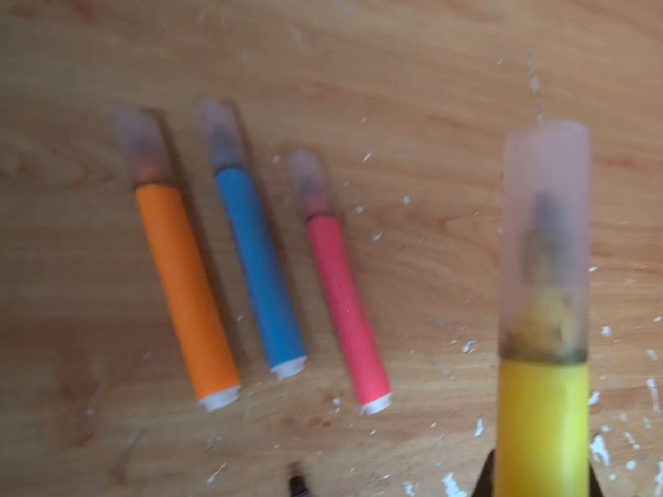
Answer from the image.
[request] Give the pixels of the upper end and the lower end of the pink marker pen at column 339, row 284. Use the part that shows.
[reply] column 297, row 149 and column 379, row 411
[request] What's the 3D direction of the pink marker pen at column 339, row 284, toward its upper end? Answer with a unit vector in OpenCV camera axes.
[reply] (-0.26, -0.91, 0.31)
